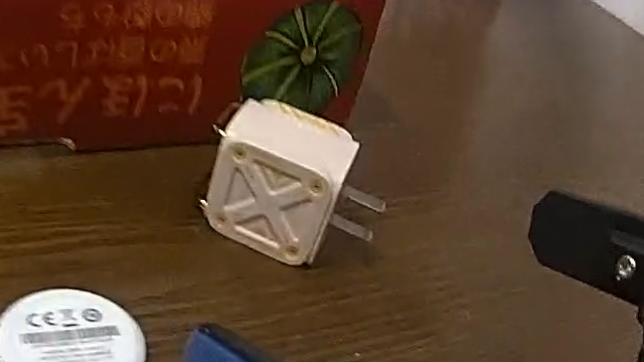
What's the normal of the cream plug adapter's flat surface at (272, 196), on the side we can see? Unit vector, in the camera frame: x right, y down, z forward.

(-0.24, 0.49, -0.84)

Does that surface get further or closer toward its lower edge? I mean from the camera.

further

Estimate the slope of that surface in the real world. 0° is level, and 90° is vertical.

88 degrees

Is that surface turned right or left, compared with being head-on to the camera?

left

